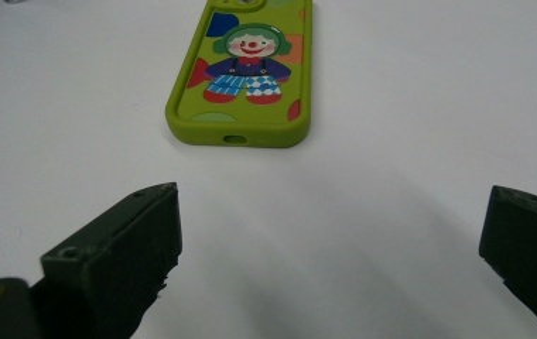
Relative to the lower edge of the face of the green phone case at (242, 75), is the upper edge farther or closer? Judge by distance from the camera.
Farther

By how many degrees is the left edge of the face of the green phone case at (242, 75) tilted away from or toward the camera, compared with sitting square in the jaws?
0 degrees

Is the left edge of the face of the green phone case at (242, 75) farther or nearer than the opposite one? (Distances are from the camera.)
Farther

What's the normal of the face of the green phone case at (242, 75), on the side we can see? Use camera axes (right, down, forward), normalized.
[-0.08, -0.56, -0.82]

